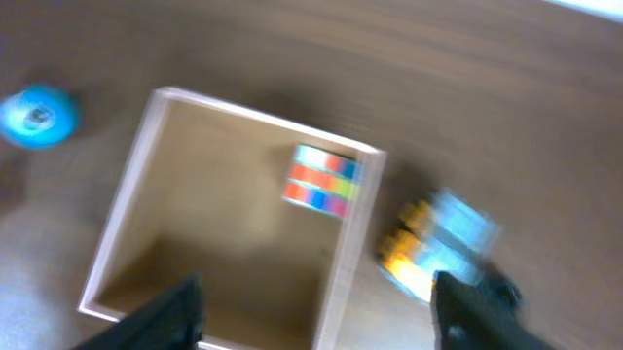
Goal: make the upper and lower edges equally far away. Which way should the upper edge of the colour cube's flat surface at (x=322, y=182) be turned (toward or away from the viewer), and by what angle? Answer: turn it 7° toward the viewer
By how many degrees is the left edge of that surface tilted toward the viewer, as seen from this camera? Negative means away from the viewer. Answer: 5
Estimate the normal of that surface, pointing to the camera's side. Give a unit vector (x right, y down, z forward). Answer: x=0.04, y=-0.14, z=-0.99
